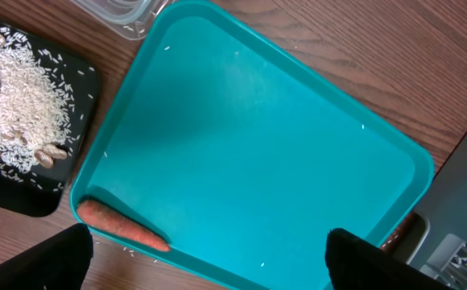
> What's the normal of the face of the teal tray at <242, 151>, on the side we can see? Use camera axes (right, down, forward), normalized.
(0.18, 0.29, -0.94)
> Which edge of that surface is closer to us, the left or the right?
the left edge
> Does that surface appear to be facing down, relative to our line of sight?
yes
